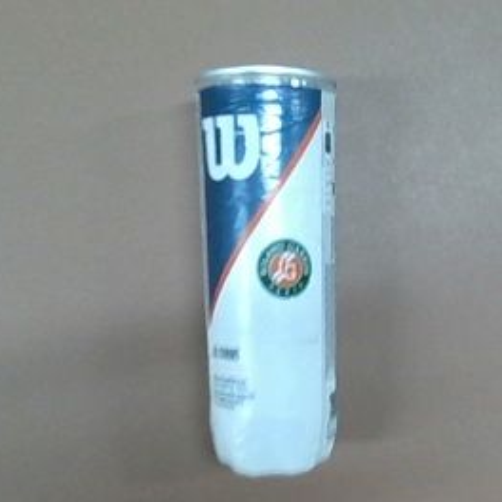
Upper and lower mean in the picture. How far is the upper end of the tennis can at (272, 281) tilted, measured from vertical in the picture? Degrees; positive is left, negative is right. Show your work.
Ends: upper (271, 66); lower (272, 474)
Result: 0
